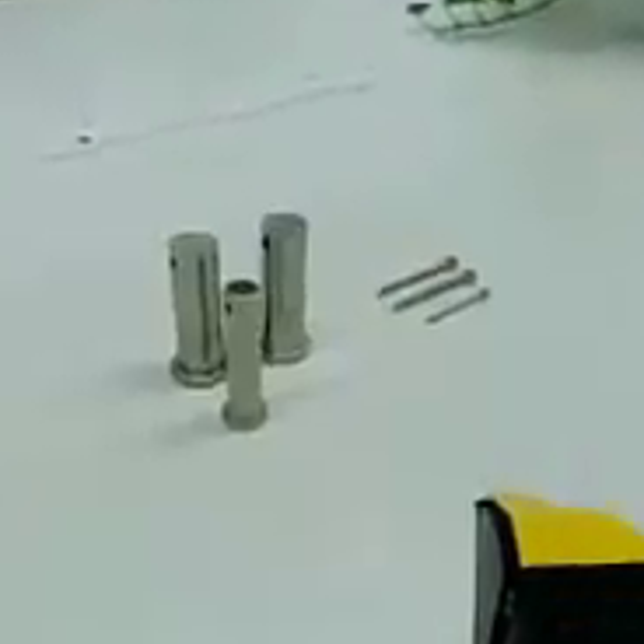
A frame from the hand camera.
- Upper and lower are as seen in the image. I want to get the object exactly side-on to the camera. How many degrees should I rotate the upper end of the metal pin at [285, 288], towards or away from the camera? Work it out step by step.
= Ends: upper [284, 214]; lower [286, 362]
Axis, lower to upper (right, down, forward): [0.01, -0.80, -0.61]
Result: Turn it away from the camera by 35°.
